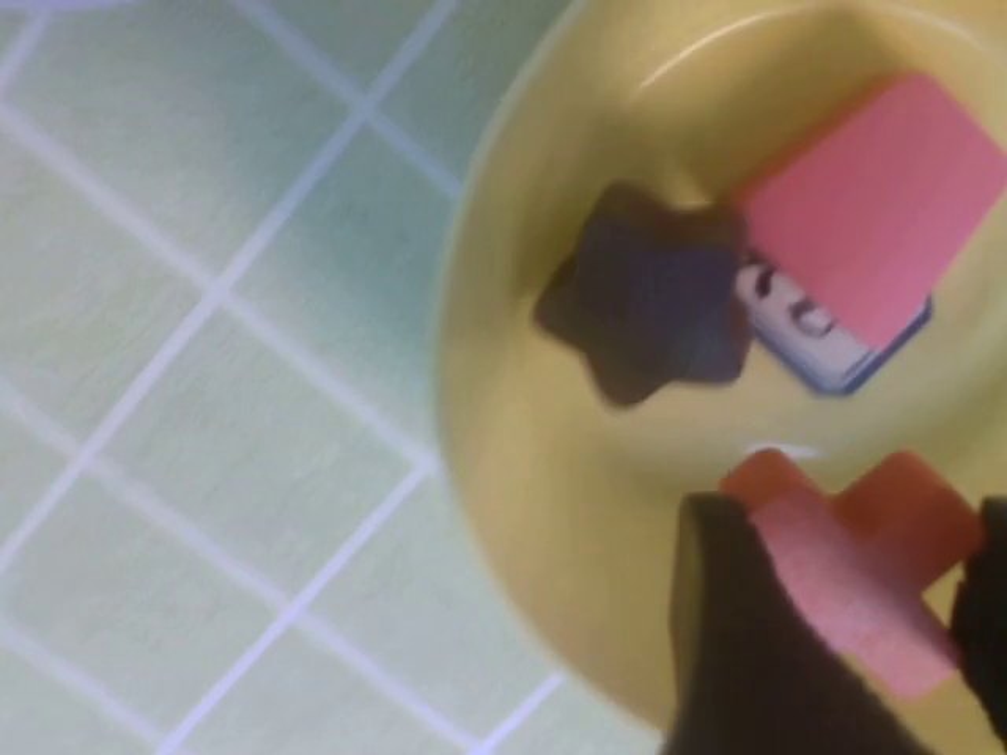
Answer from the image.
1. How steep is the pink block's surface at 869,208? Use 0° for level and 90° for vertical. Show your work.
Normal (right, down, forward): [-0.01, 0.21, -0.98]
Up: [-0.04, 0.25, -0.97]
Result: 3°
